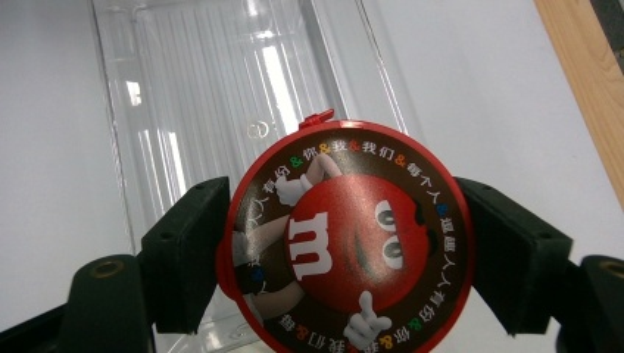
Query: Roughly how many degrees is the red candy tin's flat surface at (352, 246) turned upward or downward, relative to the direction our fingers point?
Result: 22° up
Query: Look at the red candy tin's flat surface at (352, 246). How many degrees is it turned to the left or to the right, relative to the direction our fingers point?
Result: 2° left
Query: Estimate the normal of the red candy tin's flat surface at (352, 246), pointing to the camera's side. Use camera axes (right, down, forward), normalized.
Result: (-0.02, -0.08, -1.00)
